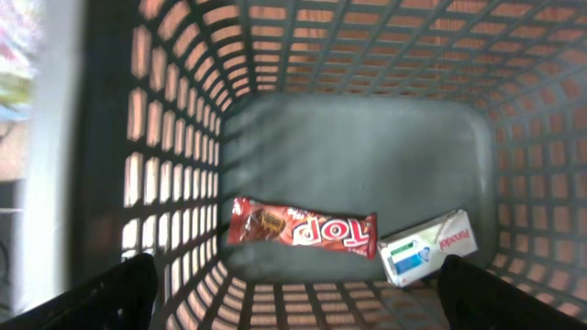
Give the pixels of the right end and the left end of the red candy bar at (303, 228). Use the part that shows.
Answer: (376, 238) and (231, 218)
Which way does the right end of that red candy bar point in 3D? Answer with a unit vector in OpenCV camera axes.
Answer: x=0.99, y=0.15, z=0.04
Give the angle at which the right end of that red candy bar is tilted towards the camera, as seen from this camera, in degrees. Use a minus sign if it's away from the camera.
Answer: -6
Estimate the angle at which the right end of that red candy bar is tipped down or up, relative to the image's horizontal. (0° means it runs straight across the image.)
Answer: Down by 8 degrees
